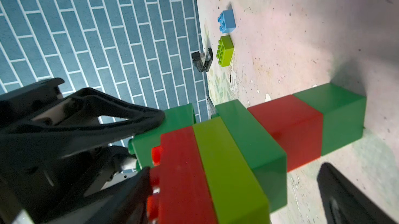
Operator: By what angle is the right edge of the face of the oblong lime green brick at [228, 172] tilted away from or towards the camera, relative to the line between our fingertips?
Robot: 5° towards the camera
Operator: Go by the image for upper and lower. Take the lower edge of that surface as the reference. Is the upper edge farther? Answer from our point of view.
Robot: yes
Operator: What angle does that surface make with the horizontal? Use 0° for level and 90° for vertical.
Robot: 89°
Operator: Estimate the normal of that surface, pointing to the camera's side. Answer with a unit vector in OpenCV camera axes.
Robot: [-0.16, -0.83, -0.53]
